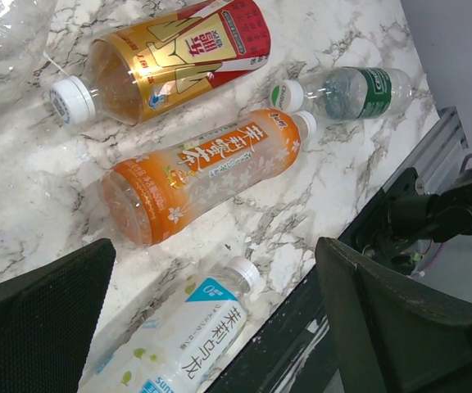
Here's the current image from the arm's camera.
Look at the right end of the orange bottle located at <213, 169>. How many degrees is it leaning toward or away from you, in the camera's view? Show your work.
Ends: right <313, 117>; left <113, 221>
Axis, left to right (right, down, forward): (0.70, -0.42, 0.58)
Result: away from me by 38°
